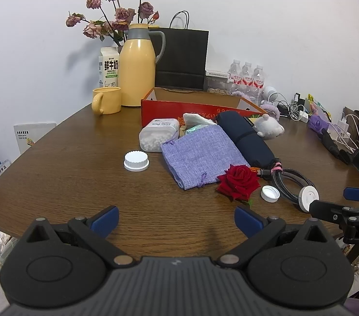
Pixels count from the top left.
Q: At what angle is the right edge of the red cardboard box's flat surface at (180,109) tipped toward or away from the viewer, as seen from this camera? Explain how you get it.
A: Normal (right, down, forward): [0.02, 0.54, -0.84]
Result: Away by 1°
